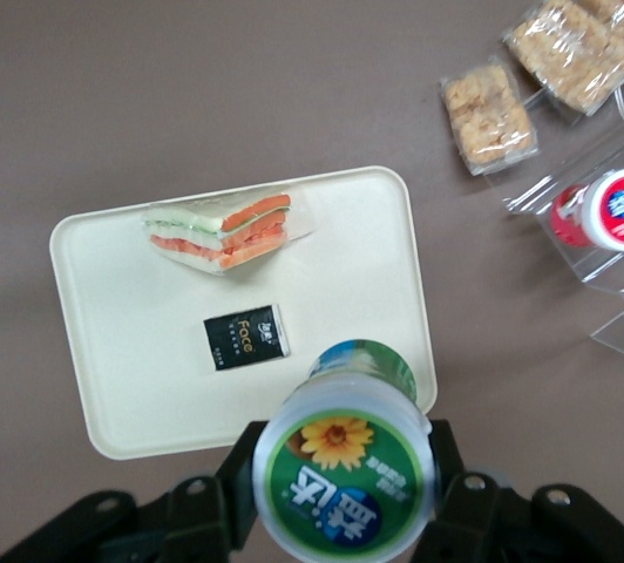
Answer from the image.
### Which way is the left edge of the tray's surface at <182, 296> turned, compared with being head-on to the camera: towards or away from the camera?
away

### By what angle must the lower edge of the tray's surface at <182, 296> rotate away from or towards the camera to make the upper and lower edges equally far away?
turn it towards the camera by 7°

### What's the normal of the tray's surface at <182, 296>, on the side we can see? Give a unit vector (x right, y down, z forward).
(-0.18, 0.08, -0.98)

